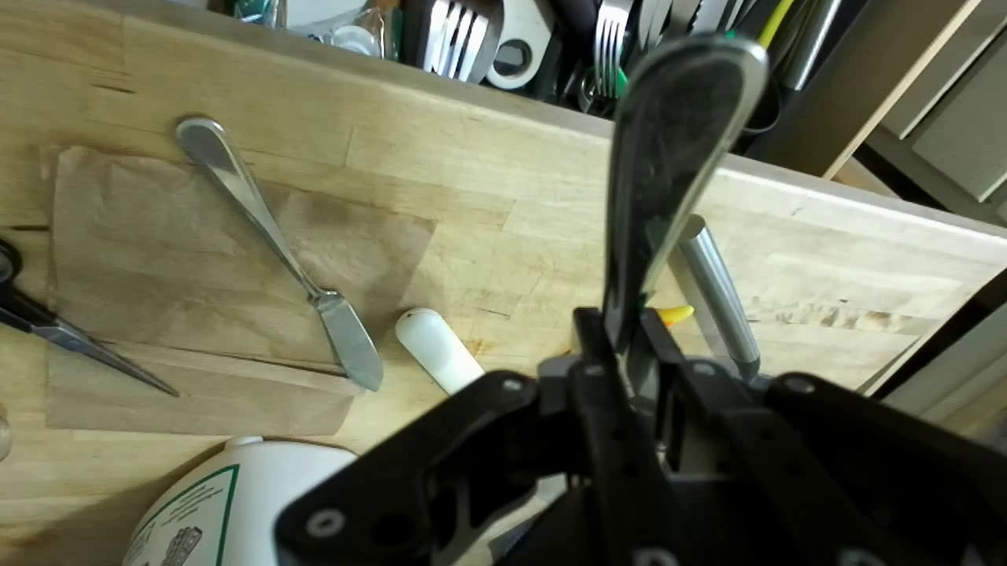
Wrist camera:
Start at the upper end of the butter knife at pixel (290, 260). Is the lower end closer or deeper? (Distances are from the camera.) deeper
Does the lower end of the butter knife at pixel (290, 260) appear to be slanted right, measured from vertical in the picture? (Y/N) Y
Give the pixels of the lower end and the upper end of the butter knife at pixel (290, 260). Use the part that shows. (382, 385) and (186, 117)
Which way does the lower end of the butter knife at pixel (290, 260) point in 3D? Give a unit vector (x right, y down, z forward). x=0.24, y=0.66, z=0.71
